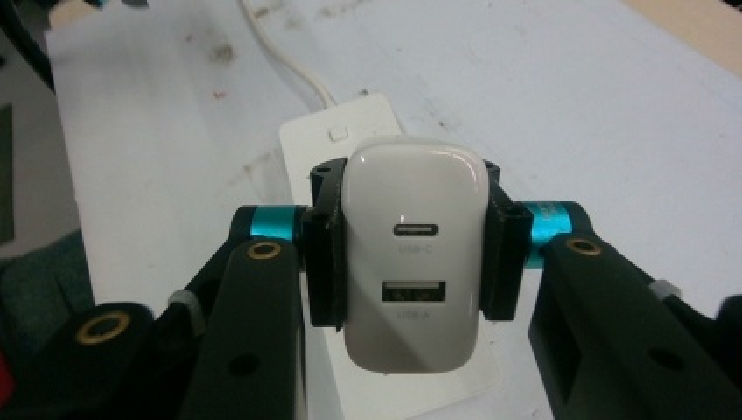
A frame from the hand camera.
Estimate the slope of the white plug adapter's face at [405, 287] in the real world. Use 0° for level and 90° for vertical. 39 degrees
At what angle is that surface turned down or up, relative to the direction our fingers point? 5 degrees up
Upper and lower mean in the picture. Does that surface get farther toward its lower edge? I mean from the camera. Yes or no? yes
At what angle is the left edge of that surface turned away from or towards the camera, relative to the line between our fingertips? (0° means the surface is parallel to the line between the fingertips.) 2 degrees away from the camera
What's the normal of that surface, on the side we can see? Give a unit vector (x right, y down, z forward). x=-0.03, y=0.22, z=-0.97
